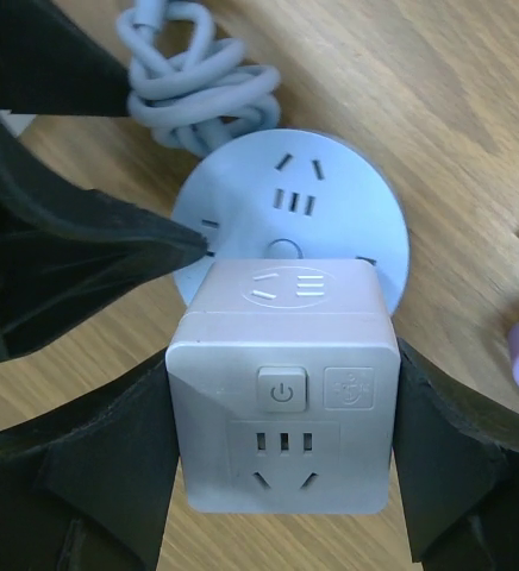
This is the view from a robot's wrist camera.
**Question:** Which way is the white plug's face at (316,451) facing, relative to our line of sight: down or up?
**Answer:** down

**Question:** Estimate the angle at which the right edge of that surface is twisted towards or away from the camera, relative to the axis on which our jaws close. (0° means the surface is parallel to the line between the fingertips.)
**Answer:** towards the camera by 1°

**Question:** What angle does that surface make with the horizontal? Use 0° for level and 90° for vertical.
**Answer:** 14°

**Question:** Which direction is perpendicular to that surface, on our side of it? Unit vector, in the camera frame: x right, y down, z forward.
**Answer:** [-0.10, 0.36, -0.93]

